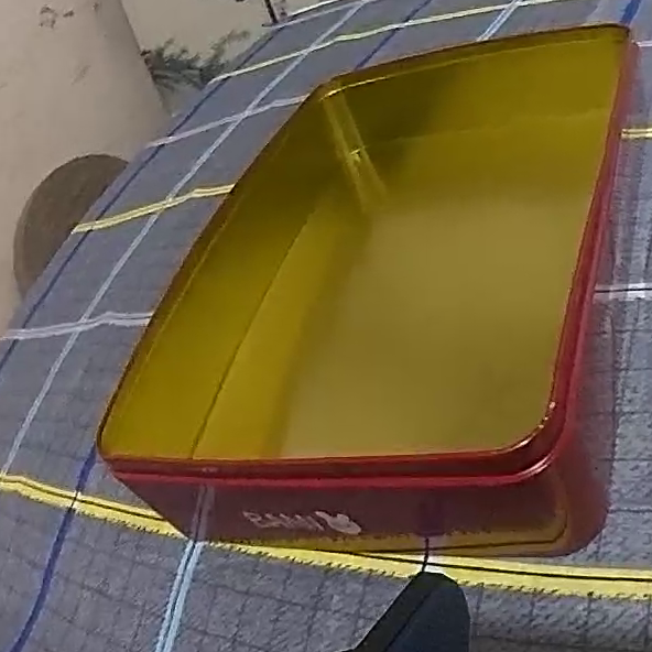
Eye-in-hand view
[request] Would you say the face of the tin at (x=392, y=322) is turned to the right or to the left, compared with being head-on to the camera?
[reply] left
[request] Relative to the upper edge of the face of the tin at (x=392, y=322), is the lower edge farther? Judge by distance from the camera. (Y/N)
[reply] N
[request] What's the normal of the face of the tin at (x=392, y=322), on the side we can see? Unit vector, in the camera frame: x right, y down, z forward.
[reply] [-0.46, -0.66, -0.59]
